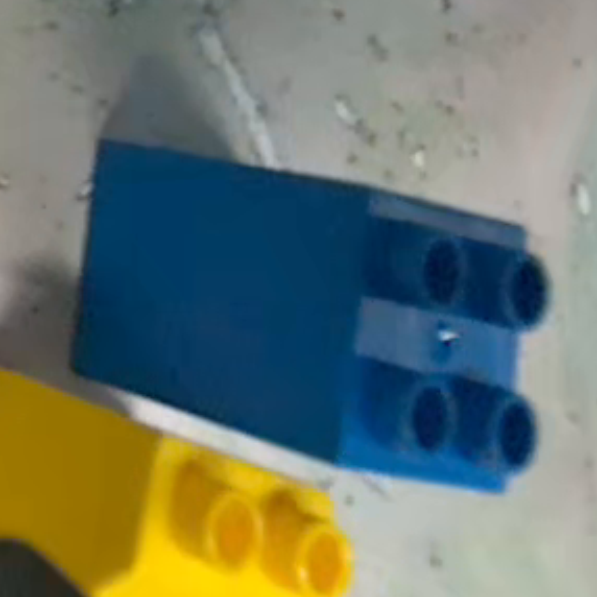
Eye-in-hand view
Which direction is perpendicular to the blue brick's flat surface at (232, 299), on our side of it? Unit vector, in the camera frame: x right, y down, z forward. x=-0.54, y=-0.01, z=-0.84
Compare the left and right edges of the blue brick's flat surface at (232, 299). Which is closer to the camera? Right
